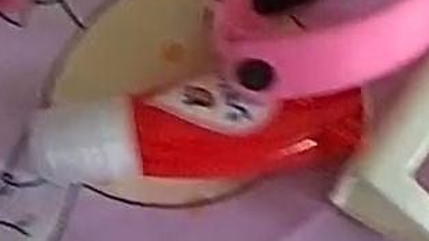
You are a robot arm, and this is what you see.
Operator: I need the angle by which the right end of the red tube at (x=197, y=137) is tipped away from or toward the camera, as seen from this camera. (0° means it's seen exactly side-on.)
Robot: toward the camera by 3°
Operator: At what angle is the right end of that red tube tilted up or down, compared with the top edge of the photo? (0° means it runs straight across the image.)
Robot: up by 4°
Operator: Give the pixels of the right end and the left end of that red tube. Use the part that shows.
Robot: (x=365, y=122) and (x=29, y=144)
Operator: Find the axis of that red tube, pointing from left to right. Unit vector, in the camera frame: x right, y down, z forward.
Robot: x=1.00, y=-0.07, z=-0.03
